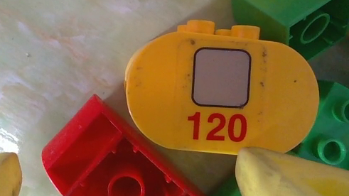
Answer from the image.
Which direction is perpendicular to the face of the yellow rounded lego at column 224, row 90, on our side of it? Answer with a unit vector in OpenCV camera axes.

x=0.19, y=0.15, z=-0.97

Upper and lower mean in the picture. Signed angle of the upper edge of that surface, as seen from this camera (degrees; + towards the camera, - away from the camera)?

7

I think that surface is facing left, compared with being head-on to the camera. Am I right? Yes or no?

no

